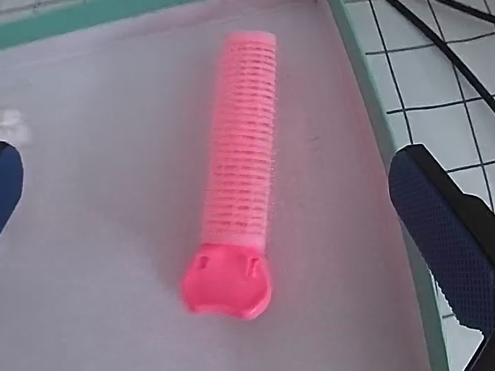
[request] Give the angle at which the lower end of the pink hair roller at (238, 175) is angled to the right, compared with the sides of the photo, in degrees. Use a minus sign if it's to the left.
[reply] -4
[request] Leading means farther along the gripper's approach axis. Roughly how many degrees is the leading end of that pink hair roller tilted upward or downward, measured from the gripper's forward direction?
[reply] Up by 39°
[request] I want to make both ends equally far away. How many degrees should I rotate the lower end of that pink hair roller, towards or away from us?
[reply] Turn it away from us by 18°
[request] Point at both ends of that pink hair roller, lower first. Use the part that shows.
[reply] (227, 317) and (246, 30)
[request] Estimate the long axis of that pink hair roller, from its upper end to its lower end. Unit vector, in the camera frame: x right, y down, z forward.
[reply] (-0.05, 0.97, -0.25)
